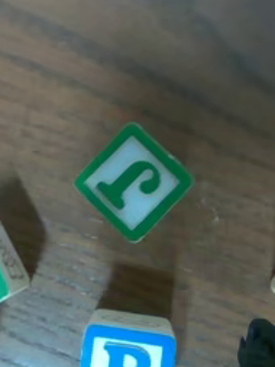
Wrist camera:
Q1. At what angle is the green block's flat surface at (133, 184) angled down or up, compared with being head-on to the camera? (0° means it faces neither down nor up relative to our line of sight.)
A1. 5 deg up.

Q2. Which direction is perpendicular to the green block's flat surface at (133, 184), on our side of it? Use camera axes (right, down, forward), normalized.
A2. (0.01, -0.09, -1.00)

